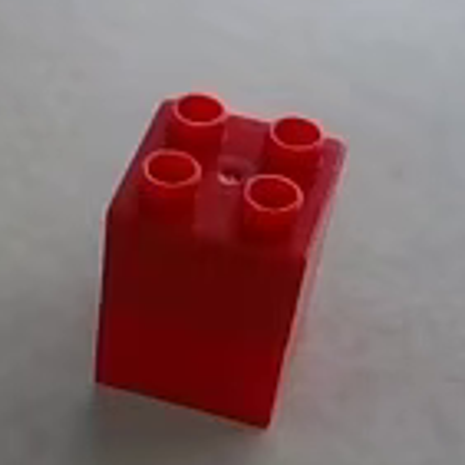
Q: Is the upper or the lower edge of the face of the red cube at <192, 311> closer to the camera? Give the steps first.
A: Normal (right, down, forward): x=-0.25, y=0.54, z=-0.80
Result: The upper edge.
